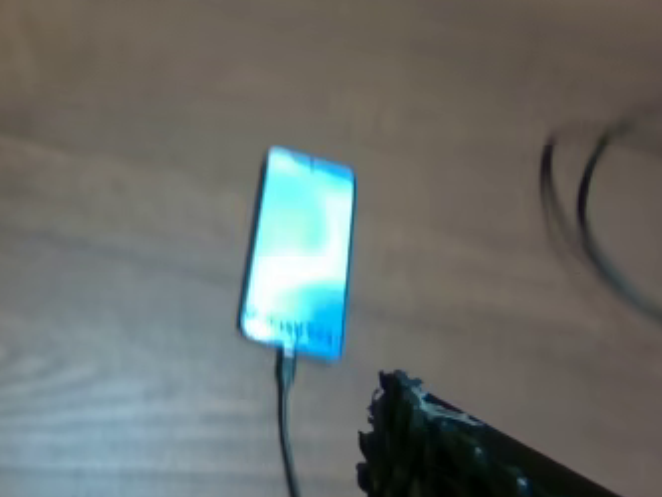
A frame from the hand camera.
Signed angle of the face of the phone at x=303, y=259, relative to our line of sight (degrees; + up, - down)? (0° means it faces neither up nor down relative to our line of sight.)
20
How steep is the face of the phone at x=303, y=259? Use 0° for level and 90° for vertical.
2 deg
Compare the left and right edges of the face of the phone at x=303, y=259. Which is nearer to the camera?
the left edge
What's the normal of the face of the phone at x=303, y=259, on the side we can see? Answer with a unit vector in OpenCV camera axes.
(0.42, -0.34, -0.84)
